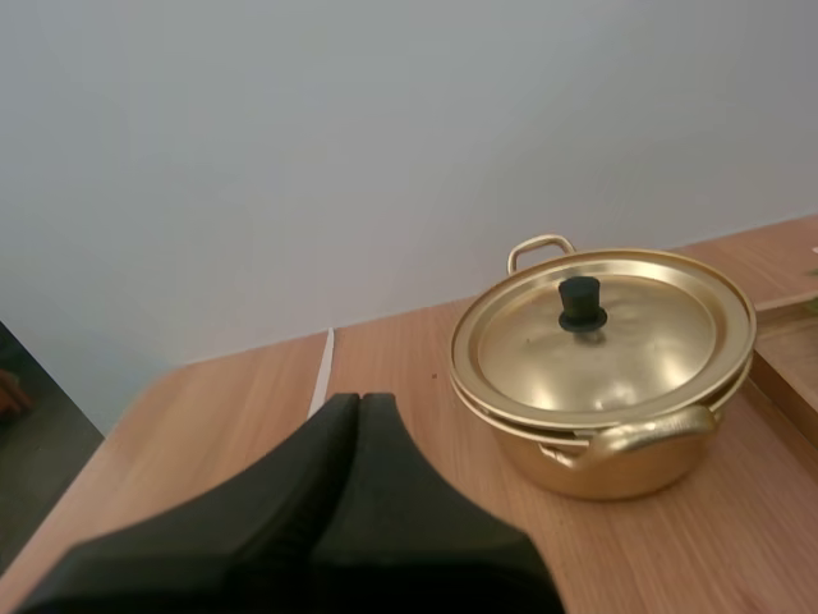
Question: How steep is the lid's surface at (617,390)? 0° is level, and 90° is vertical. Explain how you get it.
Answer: Normal (right, down, forward): [-0.31, -0.83, -0.46]
Up: [-0.27, -0.84, -0.47]
Result: 2°

